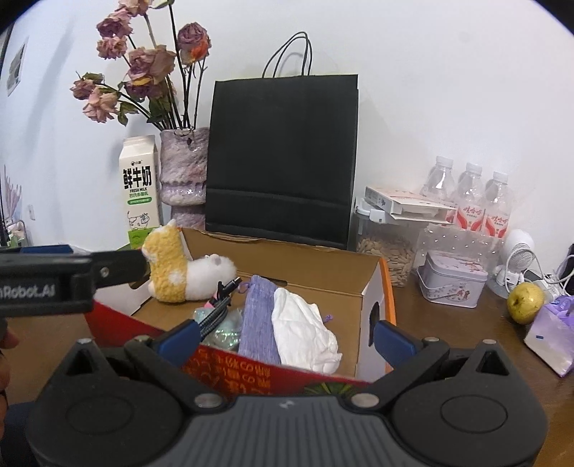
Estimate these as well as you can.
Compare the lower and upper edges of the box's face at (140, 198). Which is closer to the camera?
upper

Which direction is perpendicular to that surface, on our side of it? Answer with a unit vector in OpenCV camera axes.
(0.32, 0.31, -0.89)

